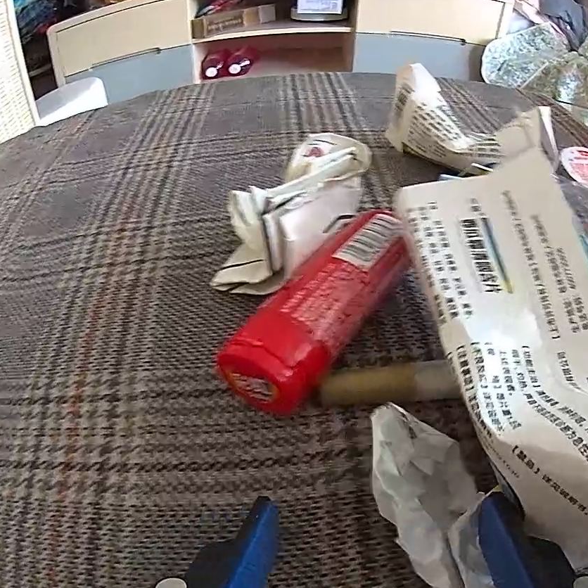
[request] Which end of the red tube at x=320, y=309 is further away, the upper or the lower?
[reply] Upper.
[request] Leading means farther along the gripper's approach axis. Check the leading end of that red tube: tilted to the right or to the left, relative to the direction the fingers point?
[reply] Right.
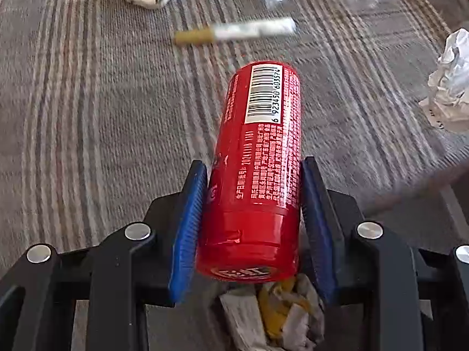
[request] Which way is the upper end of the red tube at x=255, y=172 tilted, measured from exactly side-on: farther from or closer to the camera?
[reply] Farther.
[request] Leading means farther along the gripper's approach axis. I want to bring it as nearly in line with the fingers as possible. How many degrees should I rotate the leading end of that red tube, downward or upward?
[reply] Turn it down by 29 degrees.
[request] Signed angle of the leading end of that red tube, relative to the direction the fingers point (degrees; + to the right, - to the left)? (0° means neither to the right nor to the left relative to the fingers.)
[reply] 6
